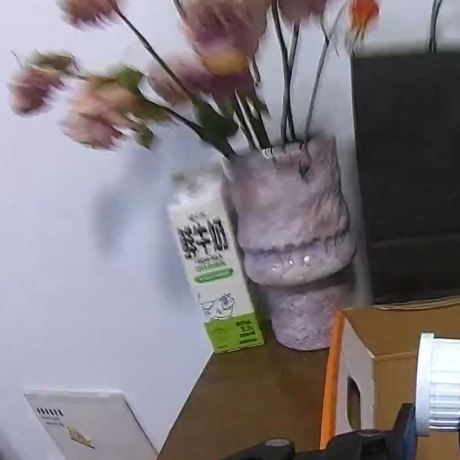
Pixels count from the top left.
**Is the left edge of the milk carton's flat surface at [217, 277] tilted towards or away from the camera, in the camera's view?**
Away from the camera.

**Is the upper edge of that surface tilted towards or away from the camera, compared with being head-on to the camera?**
Towards the camera.

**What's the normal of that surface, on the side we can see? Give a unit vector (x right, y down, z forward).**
x=-0.22, y=0.29, z=-0.93

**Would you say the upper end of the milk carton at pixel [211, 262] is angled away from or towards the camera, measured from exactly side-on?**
Towards the camera.

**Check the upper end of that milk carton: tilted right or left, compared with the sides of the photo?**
Left.

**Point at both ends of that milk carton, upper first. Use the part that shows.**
[189, 171] and [240, 352]

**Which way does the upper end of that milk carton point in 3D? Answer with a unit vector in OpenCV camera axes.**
x=-0.25, y=-0.94, z=-0.21

